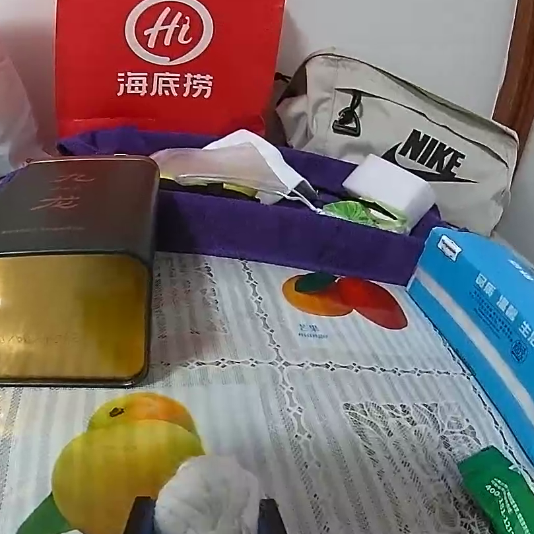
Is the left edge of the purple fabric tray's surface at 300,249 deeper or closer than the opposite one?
closer
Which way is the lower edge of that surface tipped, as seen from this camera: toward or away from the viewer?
away from the viewer
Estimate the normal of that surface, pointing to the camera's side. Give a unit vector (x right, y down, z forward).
(0.20, 0.36, -0.91)
